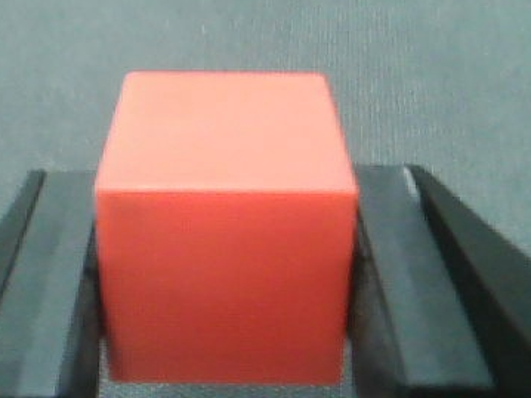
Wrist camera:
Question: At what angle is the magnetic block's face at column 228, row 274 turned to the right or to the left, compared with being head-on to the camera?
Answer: to the right by 2 deg

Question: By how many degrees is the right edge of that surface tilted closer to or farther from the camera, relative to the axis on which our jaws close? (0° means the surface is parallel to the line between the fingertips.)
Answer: 0 deg

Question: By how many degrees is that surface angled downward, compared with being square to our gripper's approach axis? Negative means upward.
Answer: 6

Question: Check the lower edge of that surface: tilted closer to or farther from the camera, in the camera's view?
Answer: farther from the camera

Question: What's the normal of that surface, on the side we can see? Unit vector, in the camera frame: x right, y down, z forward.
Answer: (0.07, 0.66, -0.75)

